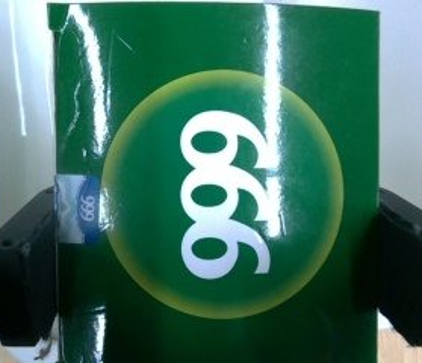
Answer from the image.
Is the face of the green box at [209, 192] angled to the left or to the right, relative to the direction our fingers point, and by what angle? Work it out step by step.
Normal (right, down, forward): [0.13, 0.04, -0.99]
Fingers: [-0.08, -0.31, 0.95]
Result: right by 2°

